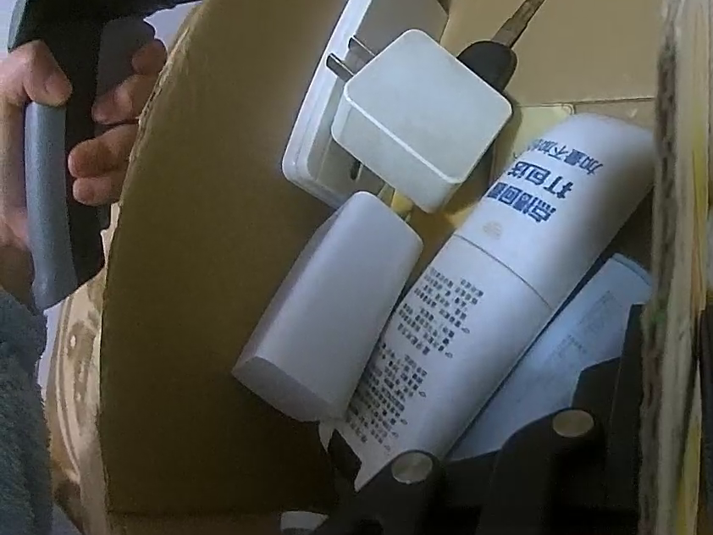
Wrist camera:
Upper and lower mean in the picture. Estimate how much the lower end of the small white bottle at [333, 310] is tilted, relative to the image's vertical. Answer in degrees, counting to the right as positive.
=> -28
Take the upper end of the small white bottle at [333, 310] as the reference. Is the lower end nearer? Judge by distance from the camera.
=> yes
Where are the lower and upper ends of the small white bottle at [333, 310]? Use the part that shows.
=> [282, 414] and [393, 210]
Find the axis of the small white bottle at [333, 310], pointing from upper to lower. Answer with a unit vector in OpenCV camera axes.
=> [-0.49, 0.76, -0.43]
